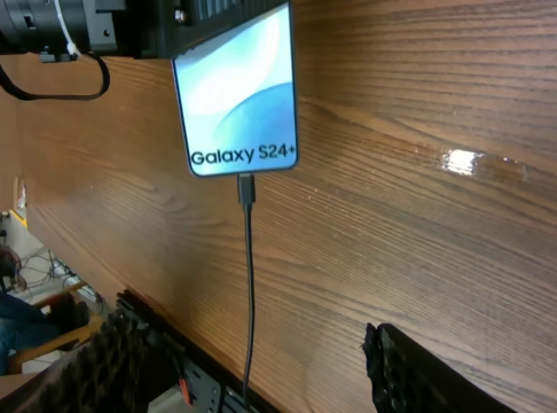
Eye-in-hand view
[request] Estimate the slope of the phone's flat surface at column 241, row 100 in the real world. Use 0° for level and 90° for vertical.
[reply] 39°
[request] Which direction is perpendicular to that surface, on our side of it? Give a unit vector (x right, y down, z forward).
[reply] (0.04, 0.37, -0.93)
